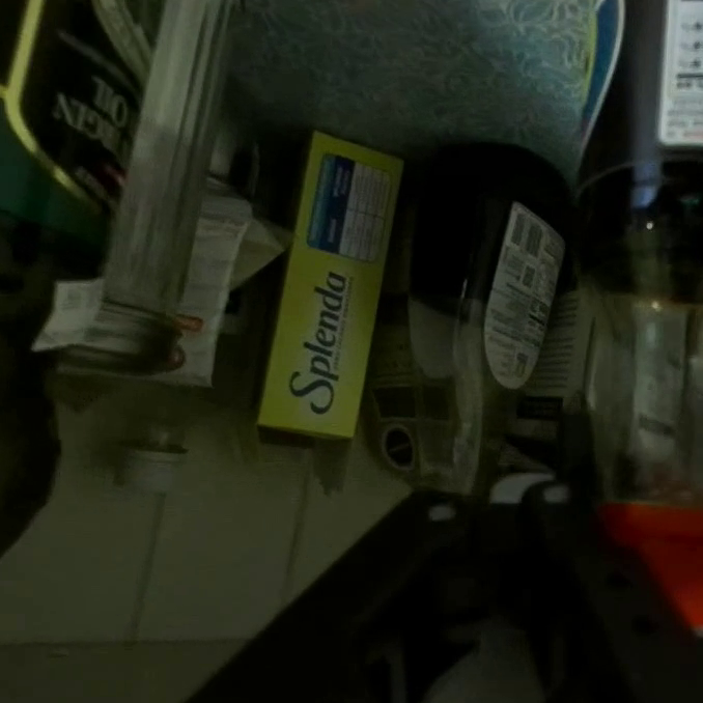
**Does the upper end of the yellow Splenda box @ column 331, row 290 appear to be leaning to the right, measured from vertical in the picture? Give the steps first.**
Ends: upper column 356, row 141; lower column 306, row 434
Result: yes

